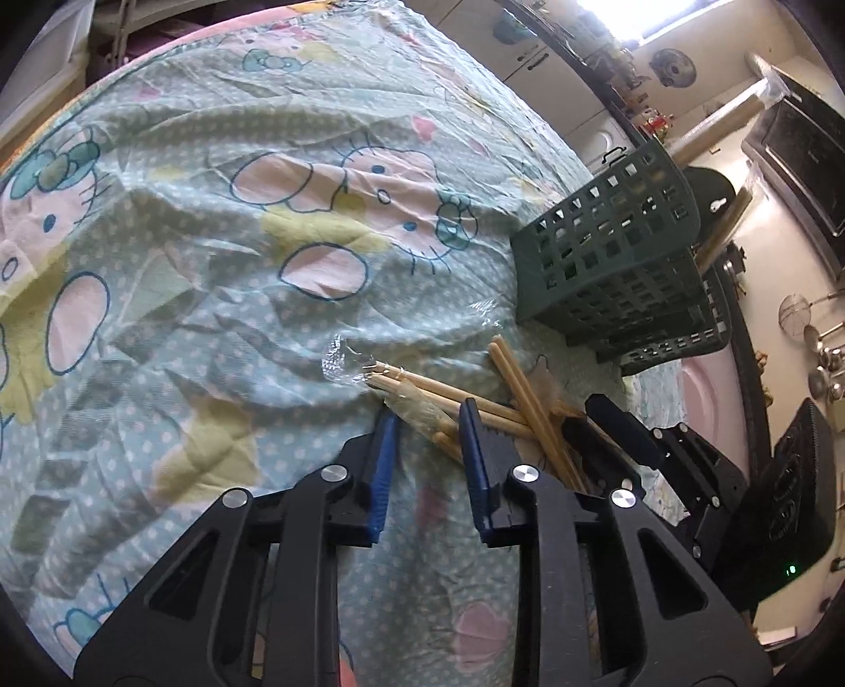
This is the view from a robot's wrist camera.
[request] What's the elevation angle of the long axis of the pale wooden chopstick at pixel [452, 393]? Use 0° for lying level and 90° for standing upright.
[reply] 2 degrees
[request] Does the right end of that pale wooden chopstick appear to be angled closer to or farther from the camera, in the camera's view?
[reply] farther
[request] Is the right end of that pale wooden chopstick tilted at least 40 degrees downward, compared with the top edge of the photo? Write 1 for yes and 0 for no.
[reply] 0
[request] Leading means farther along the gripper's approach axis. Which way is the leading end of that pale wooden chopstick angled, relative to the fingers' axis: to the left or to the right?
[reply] right
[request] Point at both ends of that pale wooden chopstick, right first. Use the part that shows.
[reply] [529, 420] and [375, 364]
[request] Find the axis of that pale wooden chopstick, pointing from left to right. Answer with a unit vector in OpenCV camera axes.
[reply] (0.82, 0.36, 0.44)
